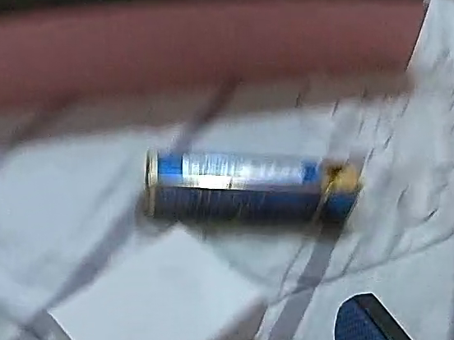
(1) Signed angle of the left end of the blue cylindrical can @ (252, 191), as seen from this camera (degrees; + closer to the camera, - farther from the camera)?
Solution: 13
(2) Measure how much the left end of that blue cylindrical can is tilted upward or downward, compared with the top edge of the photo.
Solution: upward by 2°
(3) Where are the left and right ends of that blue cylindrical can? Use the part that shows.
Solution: (144, 186) and (359, 195)
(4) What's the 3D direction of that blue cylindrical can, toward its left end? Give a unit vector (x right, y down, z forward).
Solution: x=-0.99, y=-0.05, z=-0.16
